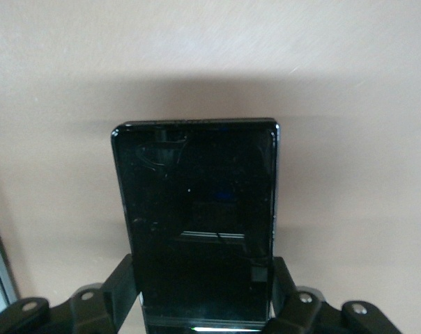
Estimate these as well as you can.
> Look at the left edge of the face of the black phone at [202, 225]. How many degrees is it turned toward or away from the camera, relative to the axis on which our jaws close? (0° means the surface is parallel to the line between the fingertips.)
away by 4°
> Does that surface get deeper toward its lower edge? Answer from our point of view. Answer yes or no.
yes
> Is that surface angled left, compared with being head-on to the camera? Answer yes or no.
yes
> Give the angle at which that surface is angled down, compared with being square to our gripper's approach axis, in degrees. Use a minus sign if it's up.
12
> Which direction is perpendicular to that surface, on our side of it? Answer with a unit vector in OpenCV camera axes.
[-0.11, 0.31, -0.94]
